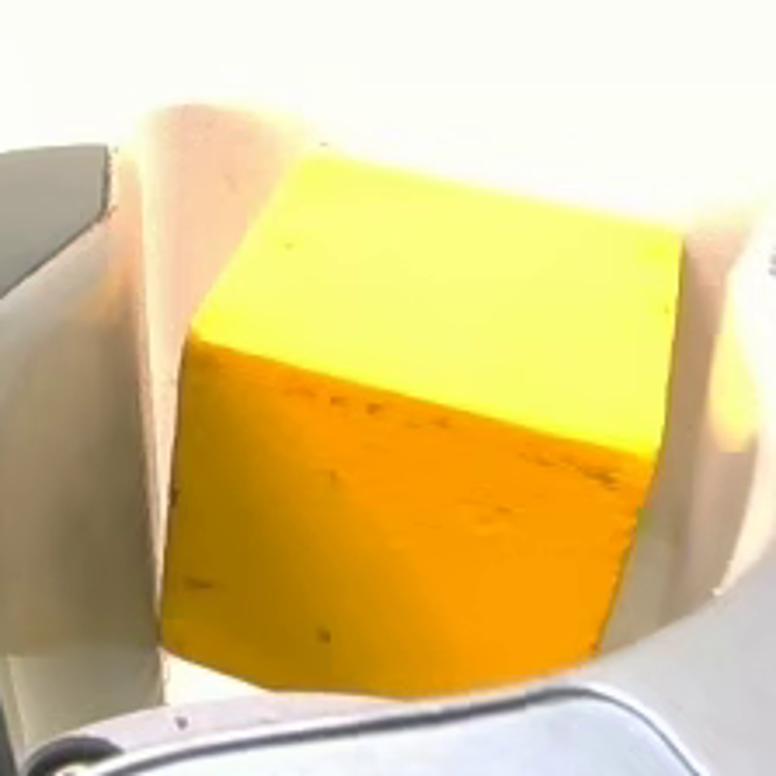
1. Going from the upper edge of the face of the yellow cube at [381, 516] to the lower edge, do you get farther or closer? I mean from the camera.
farther
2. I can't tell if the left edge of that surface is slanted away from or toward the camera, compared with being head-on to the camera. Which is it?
away
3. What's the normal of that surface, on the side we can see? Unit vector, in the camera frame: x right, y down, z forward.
[-0.22, 0.46, -0.86]
